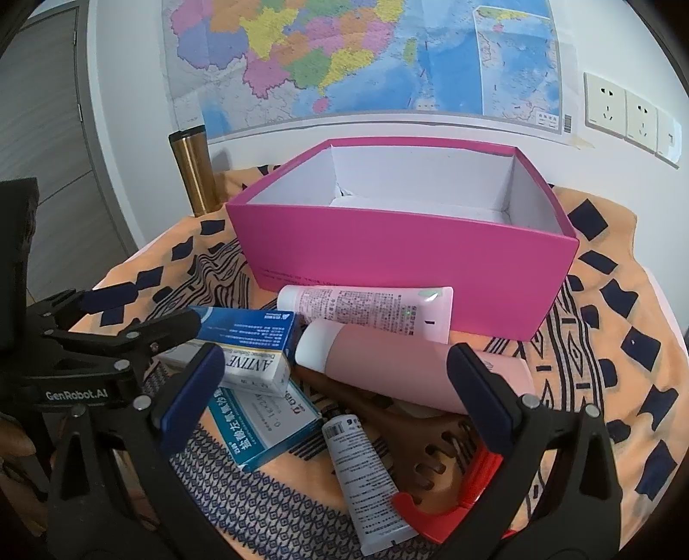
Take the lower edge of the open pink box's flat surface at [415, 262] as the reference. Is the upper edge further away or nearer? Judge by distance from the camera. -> Nearer
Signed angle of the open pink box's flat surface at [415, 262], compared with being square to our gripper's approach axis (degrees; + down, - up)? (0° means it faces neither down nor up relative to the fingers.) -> 28
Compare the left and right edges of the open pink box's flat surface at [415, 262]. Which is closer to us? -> The right edge
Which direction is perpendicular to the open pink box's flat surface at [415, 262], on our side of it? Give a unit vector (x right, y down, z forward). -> (-0.38, 0.65, -0.66)
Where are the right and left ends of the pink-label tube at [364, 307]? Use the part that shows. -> [451, 316] and [278, 296]
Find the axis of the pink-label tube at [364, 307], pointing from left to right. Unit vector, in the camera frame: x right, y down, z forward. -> (0.93, 0.08, -0.36)
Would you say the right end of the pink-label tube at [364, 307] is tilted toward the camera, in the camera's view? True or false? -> True
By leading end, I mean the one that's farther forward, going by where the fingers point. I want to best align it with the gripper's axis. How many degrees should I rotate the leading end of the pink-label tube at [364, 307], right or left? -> Turn it right by 66°
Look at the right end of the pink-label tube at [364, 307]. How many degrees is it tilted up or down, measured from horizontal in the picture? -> Down by 7°
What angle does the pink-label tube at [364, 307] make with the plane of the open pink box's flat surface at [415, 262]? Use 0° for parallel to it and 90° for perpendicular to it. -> 4°
